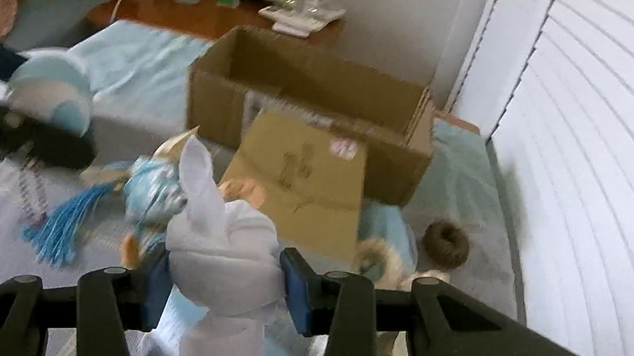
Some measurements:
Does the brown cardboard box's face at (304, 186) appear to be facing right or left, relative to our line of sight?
Right
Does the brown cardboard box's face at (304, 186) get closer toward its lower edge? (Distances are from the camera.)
Yep
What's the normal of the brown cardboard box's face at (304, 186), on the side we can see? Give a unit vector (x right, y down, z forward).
x=0.28, y=-0.73, z=-0.62
